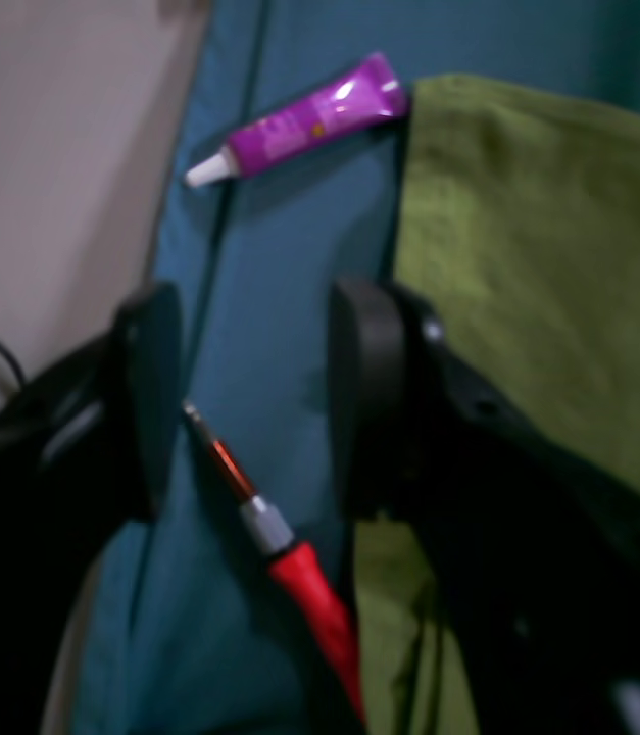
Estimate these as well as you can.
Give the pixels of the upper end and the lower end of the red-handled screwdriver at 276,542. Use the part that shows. 185,400 and 382,706
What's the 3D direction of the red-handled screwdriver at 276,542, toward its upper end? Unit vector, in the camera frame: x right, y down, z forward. (-0.56, -0.82, 0.10)
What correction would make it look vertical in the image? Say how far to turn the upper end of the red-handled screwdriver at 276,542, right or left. Turn it right by 33°.
